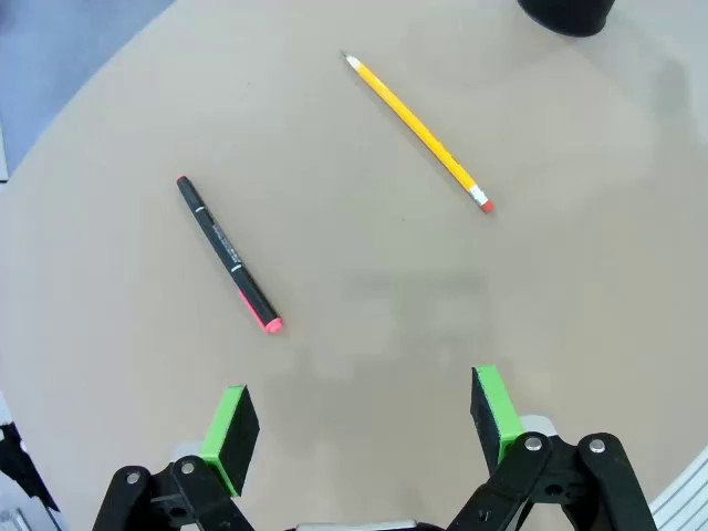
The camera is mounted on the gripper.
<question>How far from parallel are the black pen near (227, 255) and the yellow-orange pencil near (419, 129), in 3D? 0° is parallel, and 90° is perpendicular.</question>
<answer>1°</answer>
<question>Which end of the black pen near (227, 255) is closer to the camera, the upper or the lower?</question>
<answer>the lower end</answer>
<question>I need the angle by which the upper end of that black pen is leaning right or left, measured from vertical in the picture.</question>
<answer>left by 32°</answer>
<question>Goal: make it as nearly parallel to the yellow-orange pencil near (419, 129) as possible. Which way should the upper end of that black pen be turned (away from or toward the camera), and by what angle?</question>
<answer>0°</answer>
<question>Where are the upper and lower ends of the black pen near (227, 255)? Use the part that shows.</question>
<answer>(181, 177) and (276, 331)</answer>
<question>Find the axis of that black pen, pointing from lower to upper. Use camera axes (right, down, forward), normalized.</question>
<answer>x=-0.58, y=-0.79, z=0.19</answer>
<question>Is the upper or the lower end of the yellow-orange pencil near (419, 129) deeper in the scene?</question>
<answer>the upper end</answer>
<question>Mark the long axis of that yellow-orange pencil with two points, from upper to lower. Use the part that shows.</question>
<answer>(342, 51) and (491, 211)</answer>
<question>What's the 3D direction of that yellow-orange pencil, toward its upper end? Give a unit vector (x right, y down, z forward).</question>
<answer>x=-0.59, y=-0.78, z=0.19</answer>
